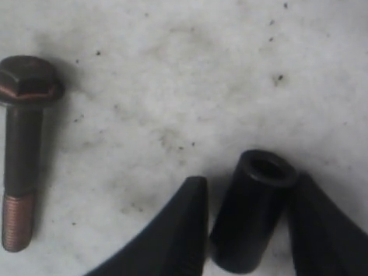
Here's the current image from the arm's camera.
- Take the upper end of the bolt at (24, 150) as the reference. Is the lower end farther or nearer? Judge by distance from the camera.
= Farther.
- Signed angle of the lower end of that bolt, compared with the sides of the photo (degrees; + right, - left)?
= -4
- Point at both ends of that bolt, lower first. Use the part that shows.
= (17, 251) and (31, 56)
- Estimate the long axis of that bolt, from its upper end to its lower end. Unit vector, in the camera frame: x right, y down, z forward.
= x=-0.23, y=0.78, z=0.58
